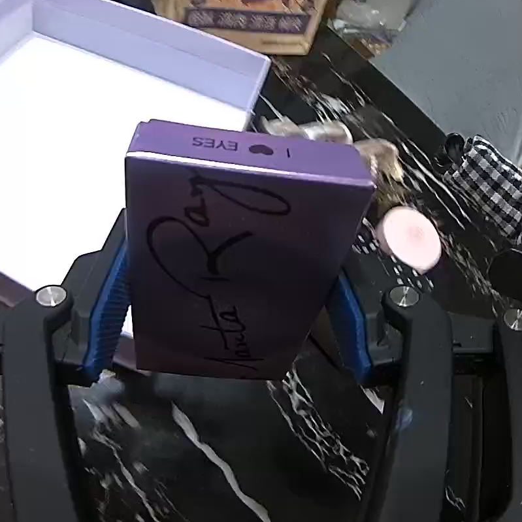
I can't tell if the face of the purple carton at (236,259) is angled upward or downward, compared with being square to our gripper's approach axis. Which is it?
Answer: downward
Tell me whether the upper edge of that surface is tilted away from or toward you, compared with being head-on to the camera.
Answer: toward me
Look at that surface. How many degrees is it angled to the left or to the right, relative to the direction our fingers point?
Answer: 3 degrees to the left
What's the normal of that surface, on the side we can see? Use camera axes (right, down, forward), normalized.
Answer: (0.03, 0.73, -0.68)
